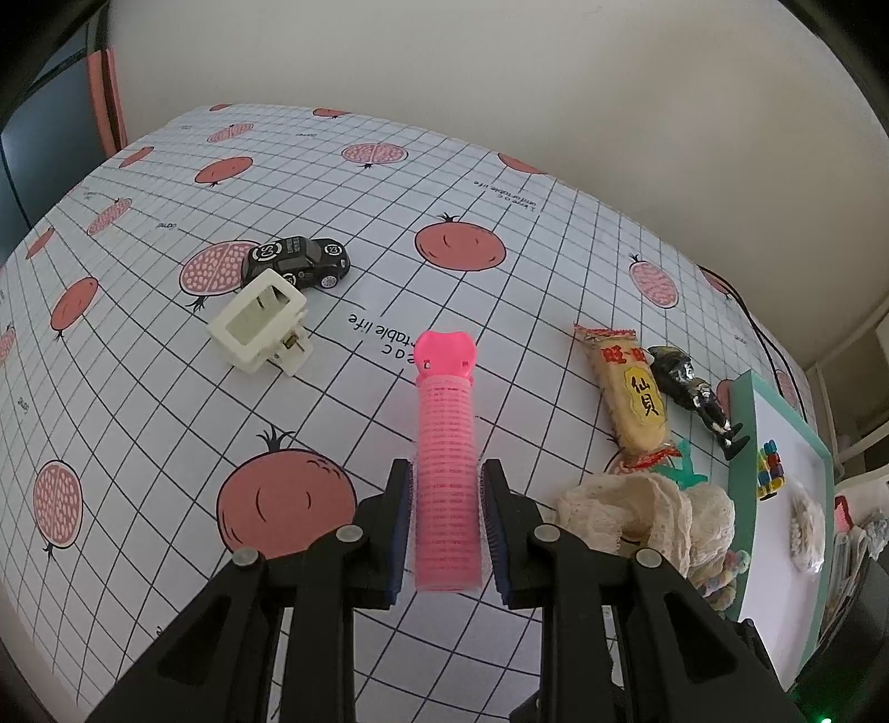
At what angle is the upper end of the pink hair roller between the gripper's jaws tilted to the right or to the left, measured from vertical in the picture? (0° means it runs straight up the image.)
2° to the left
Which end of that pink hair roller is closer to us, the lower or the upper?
the lower end
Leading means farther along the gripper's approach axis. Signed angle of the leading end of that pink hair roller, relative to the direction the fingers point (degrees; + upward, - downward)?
44
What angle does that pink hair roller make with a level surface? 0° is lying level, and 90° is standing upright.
2°
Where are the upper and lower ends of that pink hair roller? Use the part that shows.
(442,330) and (451,591)
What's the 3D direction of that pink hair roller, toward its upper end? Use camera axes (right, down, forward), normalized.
(-0.03, -0.83, 0.55)
